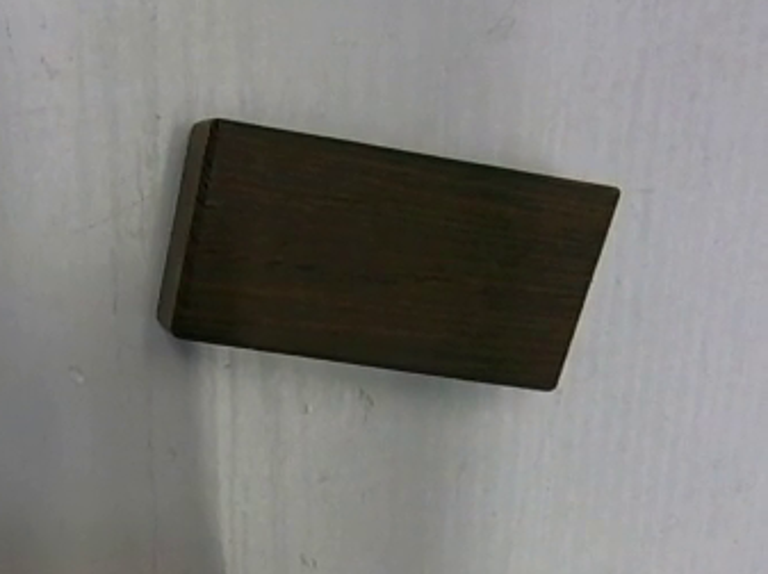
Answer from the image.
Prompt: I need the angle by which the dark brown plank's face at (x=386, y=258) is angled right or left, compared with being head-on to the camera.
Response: right by 23°

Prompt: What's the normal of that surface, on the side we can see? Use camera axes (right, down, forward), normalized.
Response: [0.38, 0.17, -0.91]

